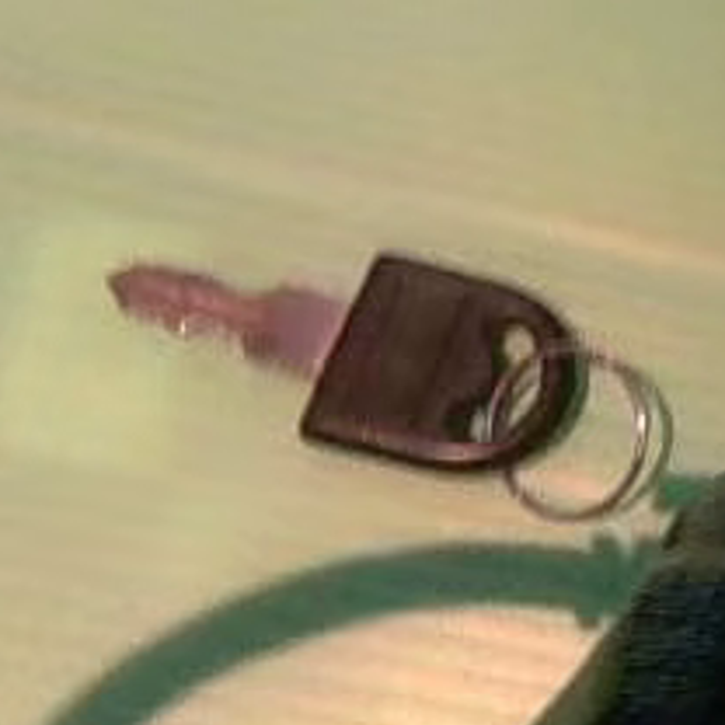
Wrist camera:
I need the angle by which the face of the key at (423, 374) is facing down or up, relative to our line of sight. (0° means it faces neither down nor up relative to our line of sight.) up by 22°
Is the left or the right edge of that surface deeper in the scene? left
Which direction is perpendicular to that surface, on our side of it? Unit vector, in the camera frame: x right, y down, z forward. x=-0.19, y=-0.38, z=-0.91
